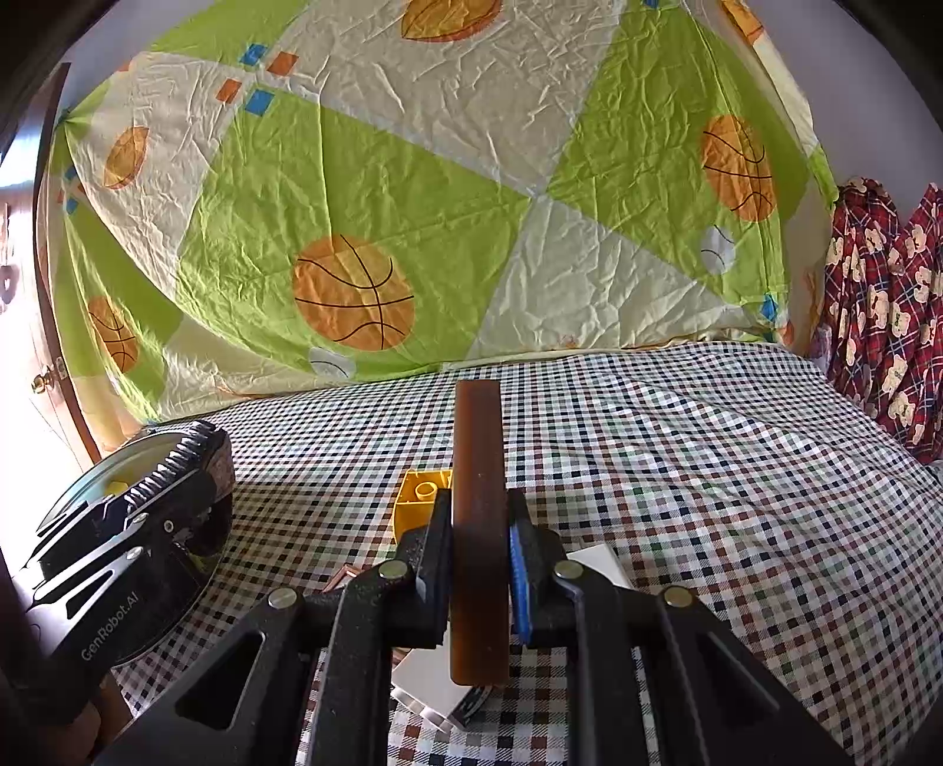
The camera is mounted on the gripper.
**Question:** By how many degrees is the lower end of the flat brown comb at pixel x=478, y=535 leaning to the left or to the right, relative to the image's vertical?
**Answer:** 1 deg right

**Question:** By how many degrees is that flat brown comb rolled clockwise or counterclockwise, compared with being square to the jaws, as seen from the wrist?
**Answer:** 1 deg CCW

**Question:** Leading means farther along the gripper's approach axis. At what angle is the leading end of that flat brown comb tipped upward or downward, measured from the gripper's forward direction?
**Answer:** 46 deg up

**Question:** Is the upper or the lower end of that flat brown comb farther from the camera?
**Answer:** Upper

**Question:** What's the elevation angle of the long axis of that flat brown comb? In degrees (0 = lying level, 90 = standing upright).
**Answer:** 34 deg

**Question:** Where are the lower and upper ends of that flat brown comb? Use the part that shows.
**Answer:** x=481, y=687 and x=475, y=380

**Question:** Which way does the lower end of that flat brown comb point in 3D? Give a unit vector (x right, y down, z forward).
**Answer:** [0.01, 0.84, -0.54]

